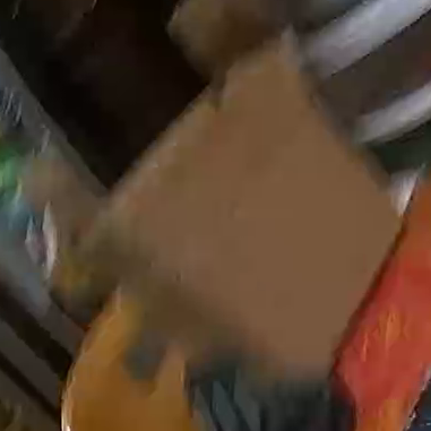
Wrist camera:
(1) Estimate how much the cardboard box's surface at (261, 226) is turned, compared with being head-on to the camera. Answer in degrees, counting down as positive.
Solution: -15
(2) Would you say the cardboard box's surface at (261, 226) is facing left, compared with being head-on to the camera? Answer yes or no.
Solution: no
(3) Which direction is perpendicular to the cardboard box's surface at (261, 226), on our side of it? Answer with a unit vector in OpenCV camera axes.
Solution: [0.48, -0.23, -0.85]
